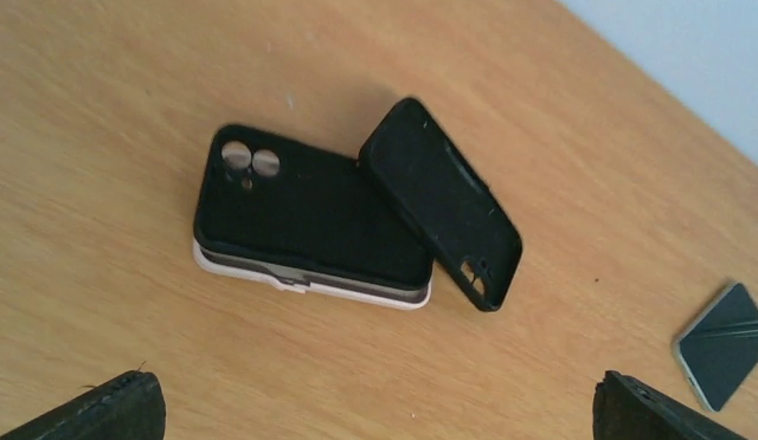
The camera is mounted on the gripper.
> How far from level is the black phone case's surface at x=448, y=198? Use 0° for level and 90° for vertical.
13 deg
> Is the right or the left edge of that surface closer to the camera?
left
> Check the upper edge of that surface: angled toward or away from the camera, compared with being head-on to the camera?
away
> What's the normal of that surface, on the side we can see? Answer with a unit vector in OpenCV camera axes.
[0.58, -0.16, -0.80]
